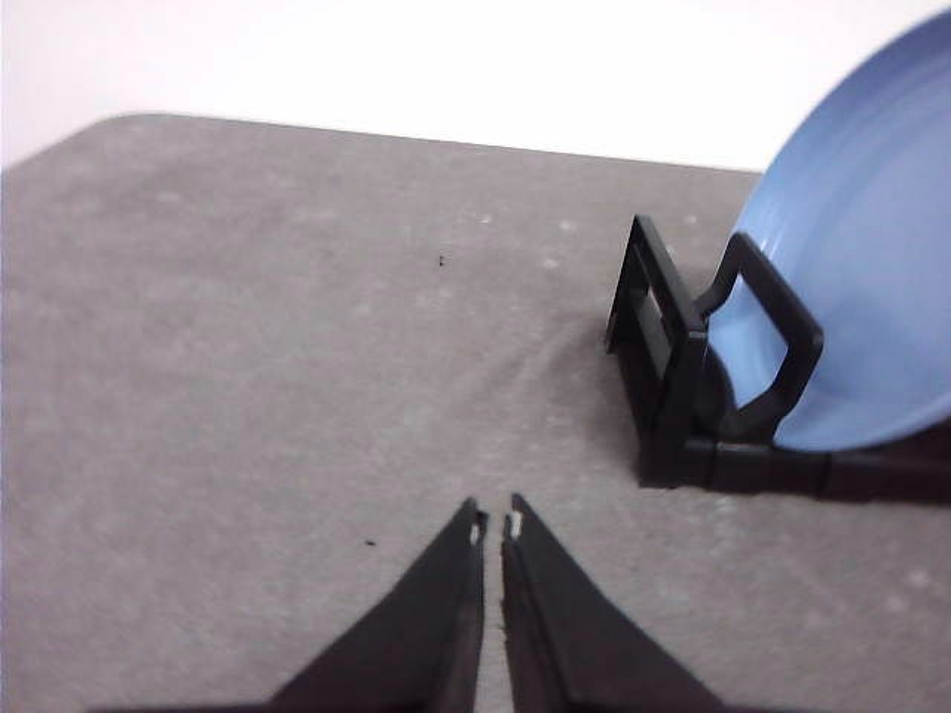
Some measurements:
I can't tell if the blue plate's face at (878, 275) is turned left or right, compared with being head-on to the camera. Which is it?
Left
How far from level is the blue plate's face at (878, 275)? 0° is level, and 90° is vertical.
70 deg
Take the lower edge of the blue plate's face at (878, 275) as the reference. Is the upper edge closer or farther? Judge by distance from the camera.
Farther
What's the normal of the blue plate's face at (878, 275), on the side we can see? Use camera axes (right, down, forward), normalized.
[-0.91, -0.35, -0.22]
